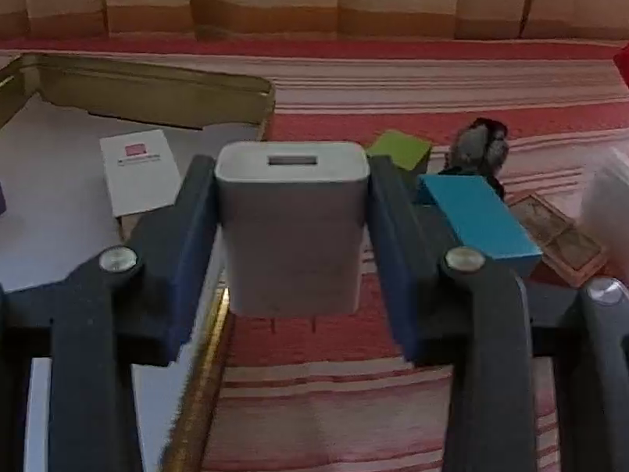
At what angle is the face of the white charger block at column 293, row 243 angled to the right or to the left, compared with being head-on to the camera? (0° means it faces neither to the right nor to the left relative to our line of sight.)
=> 0 degrees
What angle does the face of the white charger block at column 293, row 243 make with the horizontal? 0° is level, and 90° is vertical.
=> 82 degrees
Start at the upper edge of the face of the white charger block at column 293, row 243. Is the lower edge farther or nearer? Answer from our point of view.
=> farther
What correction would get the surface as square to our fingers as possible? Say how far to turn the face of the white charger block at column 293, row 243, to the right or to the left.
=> 0 degrees
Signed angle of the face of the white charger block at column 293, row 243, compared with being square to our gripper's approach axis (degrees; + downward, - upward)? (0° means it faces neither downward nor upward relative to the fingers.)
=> -2
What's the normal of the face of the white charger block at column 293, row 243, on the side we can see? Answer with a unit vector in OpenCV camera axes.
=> x=0.05, y=0.59, z=-0.81
